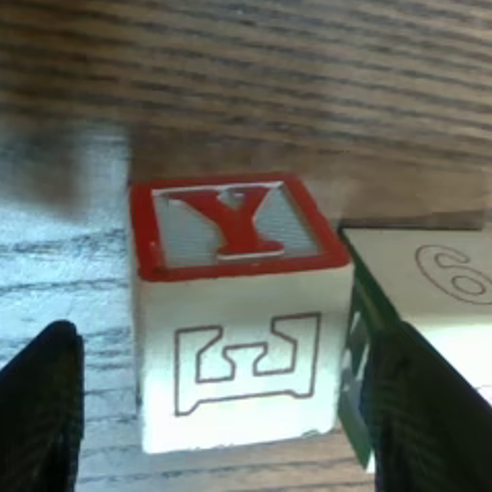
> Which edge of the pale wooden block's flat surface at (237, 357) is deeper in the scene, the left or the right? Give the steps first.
Normal (right, down, forward): [0.24, 0.52, -0.82]
Result: Right.
